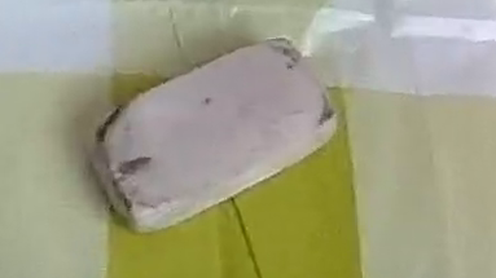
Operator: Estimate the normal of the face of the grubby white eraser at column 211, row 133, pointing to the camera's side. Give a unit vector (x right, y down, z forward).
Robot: (0.23, -0.47, -0.85)
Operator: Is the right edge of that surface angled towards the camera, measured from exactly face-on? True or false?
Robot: false
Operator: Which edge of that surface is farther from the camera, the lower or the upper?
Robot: upper
